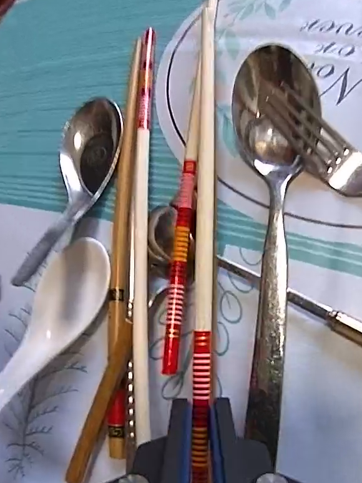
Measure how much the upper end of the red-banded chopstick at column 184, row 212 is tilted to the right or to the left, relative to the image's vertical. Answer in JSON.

{"direction": "right", "degrees": 6}

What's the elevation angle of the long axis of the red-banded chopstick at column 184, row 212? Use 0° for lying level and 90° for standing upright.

6 degrees.

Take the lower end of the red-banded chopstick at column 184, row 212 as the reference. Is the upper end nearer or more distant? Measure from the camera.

More distant.

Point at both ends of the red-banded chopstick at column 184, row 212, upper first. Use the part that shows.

column 202, row 51 and column 169, row 375

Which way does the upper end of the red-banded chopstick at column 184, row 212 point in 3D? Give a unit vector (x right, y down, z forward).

(0.09, -0.92, 0.39)

